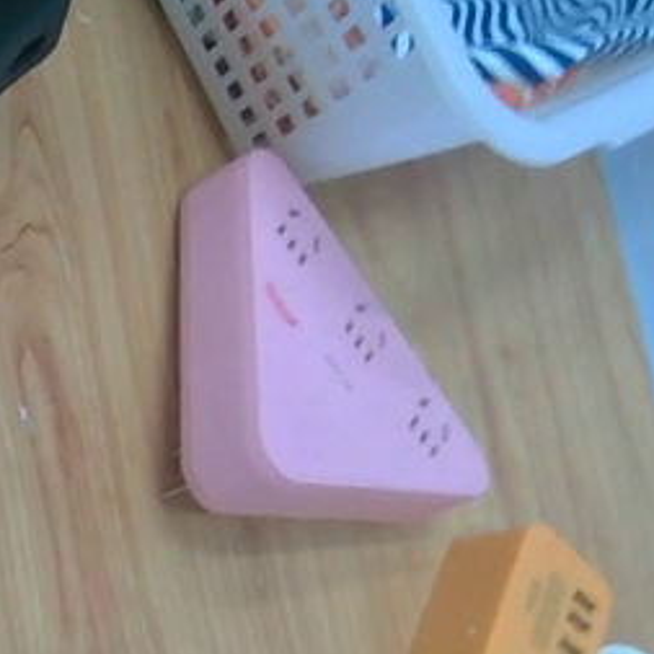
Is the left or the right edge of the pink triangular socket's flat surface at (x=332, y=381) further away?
right
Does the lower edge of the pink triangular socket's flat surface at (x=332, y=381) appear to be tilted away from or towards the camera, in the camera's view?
towards
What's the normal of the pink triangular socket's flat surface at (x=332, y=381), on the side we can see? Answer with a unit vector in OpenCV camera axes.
[0.80, -0.40, -0.44]
